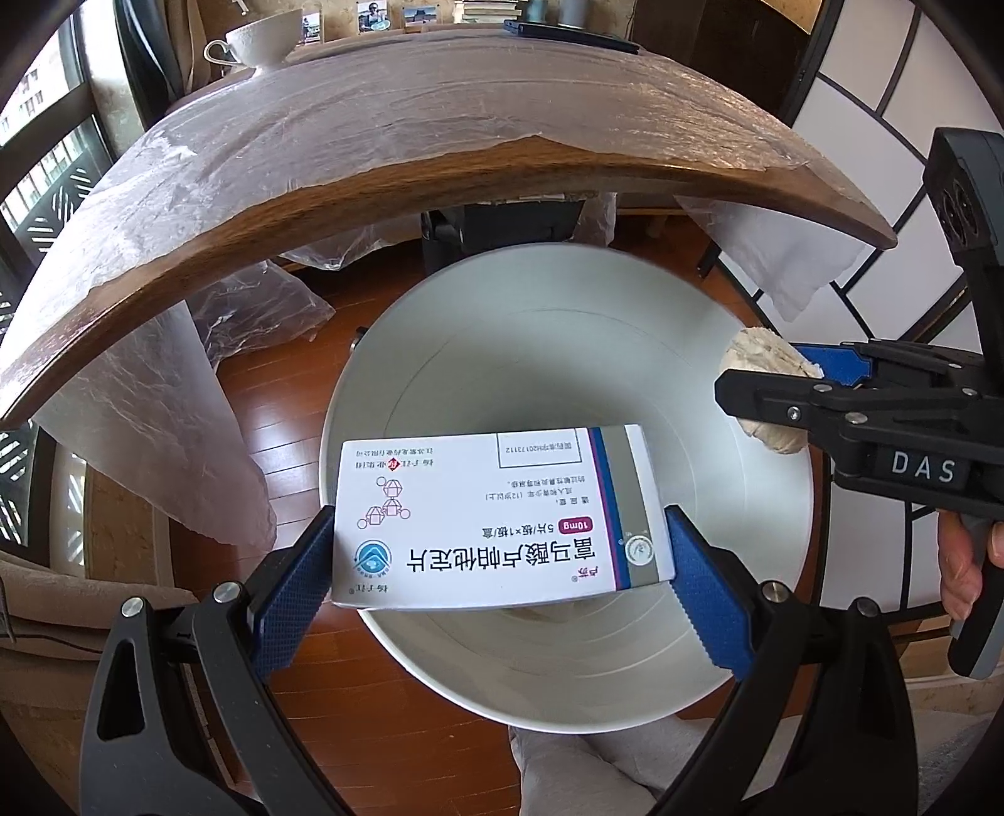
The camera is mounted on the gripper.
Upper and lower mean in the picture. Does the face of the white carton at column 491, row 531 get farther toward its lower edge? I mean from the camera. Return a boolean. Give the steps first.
Normal (right, down, forward): [0.02, -0.52, -0.85]
Result: False
